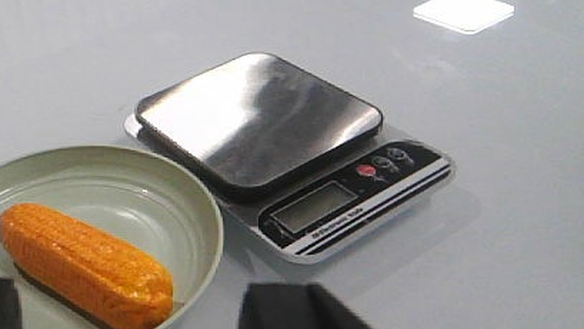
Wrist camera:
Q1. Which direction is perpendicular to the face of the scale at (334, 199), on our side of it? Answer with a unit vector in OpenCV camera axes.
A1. x=0.10, y=-0.75, z=-0.66

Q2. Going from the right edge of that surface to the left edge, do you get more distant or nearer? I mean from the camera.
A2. Nearer.

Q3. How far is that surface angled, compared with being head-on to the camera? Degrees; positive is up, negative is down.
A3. 46

